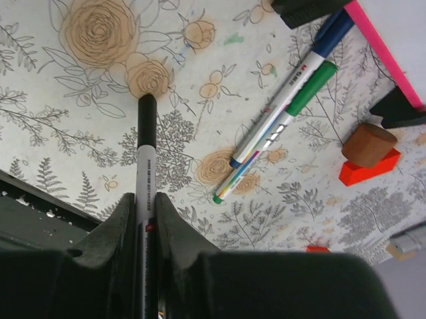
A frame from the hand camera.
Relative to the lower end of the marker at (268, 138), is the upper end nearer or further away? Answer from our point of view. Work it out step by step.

Ends: upper (333, 63); lower (214, 201)
Axis, lower to upper (right, down, forward): [0.54, -0.72, -0.43]
Result: Nearer

